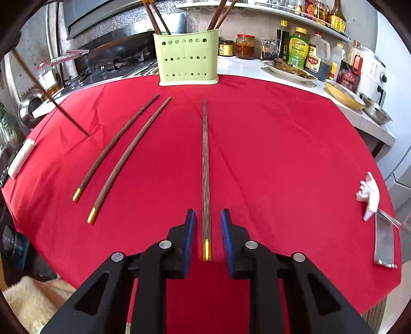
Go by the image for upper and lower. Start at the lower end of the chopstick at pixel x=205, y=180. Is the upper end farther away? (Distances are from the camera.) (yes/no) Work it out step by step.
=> Ends: upper x=204, y=99; lower x=207, y=261
Axis, lower to upper (right, down, forward): [-0.01, -0.77, 0.64]
Result: yes
